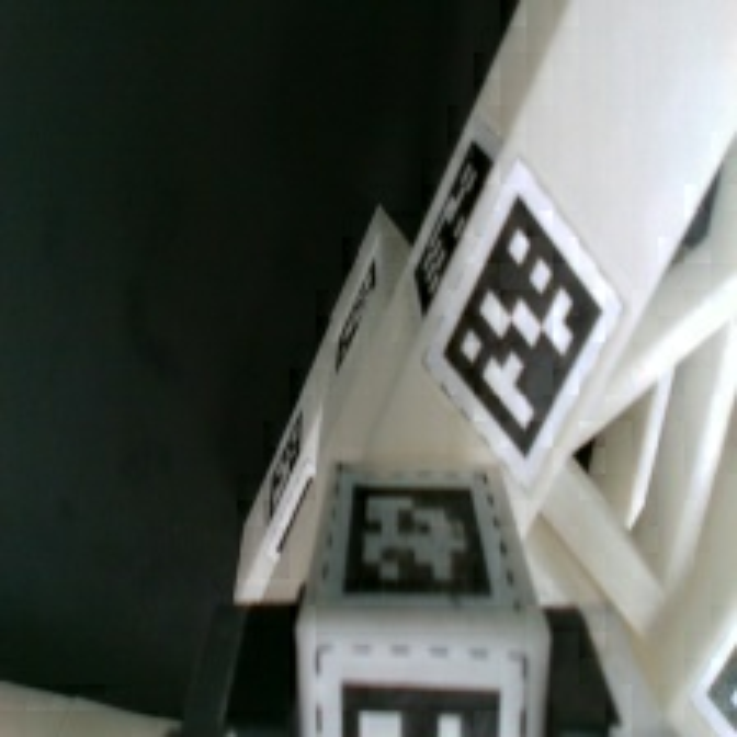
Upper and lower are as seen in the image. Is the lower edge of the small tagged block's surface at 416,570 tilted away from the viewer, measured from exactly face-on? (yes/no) no
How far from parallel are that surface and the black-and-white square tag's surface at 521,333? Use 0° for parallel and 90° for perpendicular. 89 deg
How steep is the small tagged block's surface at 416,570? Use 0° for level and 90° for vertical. 89 deg
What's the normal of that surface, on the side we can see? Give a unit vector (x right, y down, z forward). [-0.02, -0.94, -0.33]
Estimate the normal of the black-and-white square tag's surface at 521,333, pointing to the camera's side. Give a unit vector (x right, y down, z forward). [0.00, 0.34, -0.94]
